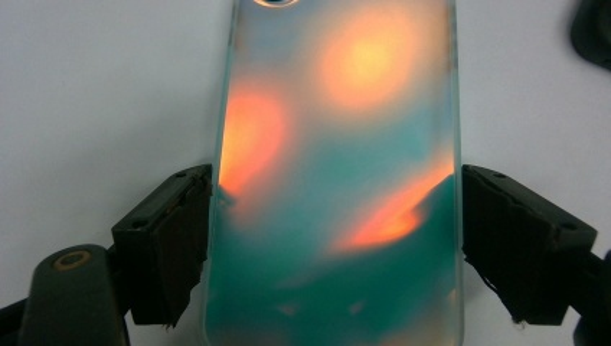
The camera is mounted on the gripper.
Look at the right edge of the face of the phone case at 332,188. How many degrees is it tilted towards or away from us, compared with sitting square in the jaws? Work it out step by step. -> Normal (right, down, forward): [-0.01, -0.17, -0.99]
Line between the fingertips: [1.00, 0.01, 0.00]
Result: Towards us by 1°
